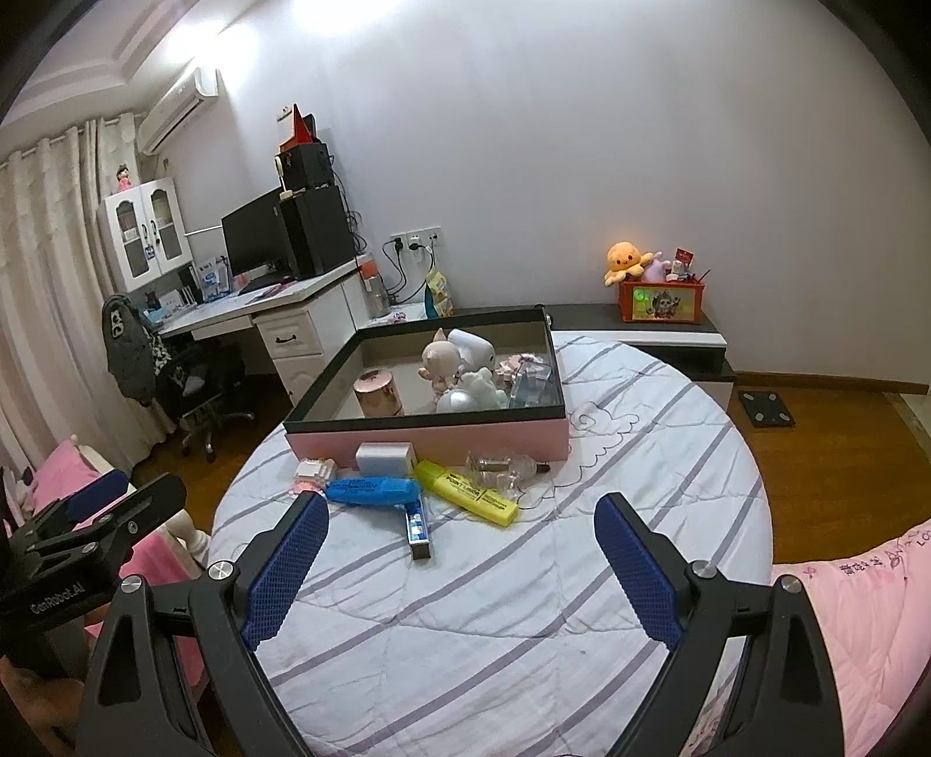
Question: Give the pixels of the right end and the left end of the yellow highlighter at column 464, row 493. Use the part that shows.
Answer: column 514, row 518 and column 415, row 467

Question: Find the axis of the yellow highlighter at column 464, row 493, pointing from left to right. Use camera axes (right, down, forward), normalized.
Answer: [0.78, 0.24, -0.58]

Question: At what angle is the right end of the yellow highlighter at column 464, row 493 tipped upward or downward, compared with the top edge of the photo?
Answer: 27° downward.

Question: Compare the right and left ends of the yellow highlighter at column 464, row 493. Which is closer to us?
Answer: The right end.

